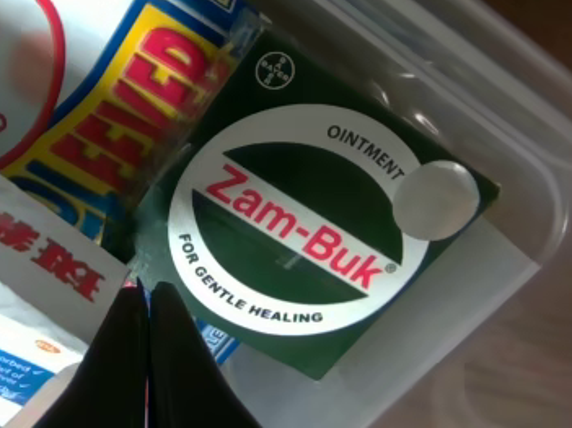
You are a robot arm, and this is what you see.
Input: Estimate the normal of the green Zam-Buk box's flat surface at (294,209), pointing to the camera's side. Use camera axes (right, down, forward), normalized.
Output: x=0.19, y=0.42, z=-0.89
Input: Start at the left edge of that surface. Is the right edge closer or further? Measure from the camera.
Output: further
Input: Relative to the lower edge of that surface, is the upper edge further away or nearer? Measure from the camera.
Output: nearer
